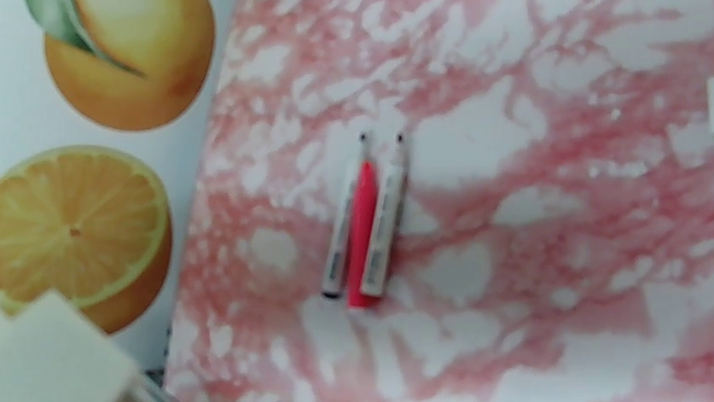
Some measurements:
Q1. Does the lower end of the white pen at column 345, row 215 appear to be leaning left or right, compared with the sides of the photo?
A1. Left

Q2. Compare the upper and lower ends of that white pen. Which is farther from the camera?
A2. Upper

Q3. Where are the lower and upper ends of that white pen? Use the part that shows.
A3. column 328, row 297 and column 361, row 132

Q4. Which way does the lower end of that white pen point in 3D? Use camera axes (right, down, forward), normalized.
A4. x=-0.19, y=0.96, z=-0.19

